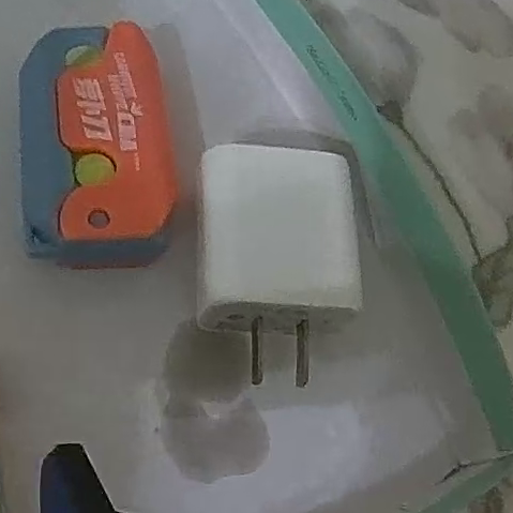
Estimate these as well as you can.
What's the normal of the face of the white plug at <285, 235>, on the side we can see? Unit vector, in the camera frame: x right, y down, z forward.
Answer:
[0.24, -0.34, -0.91]
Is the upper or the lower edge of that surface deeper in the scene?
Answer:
Upper
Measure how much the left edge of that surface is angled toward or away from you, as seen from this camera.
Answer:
Toward by 17°
